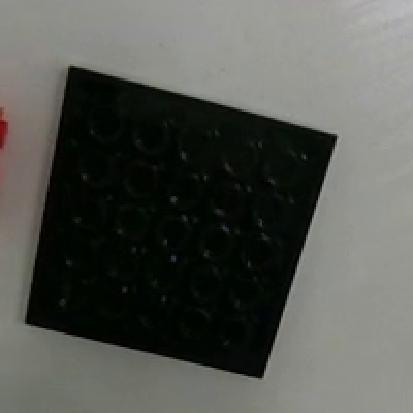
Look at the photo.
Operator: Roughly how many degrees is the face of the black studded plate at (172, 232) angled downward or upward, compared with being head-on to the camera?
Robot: 12 degrees down
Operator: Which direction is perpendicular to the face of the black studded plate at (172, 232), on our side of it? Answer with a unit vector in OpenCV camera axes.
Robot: [0.02, 0.19, -0.98]
